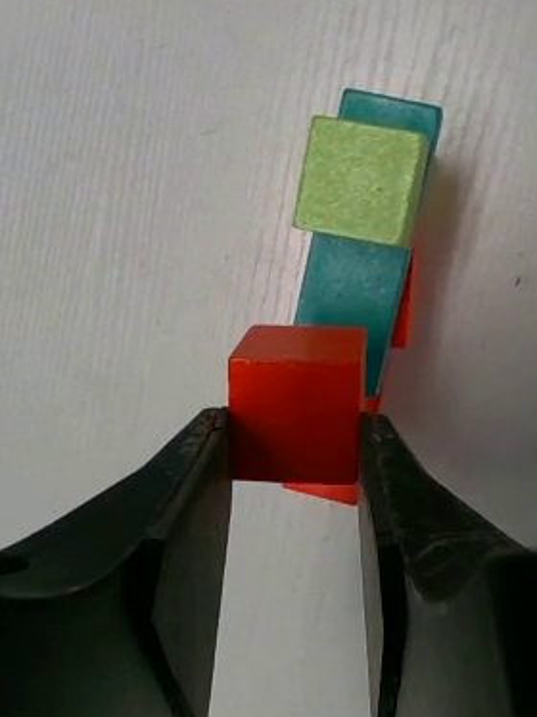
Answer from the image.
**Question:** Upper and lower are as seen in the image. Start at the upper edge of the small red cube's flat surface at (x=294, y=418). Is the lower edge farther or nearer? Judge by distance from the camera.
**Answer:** farther

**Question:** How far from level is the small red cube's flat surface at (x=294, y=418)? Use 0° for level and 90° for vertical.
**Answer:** 11 degrees

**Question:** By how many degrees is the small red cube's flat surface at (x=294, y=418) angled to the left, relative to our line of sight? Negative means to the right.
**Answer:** 8

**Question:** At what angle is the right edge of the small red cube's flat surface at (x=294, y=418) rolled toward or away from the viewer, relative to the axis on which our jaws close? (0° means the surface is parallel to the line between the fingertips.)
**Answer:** toward by 5 degrees

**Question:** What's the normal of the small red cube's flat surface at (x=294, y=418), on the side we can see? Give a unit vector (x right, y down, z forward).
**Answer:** (-0.17, 0.29, -0.94)

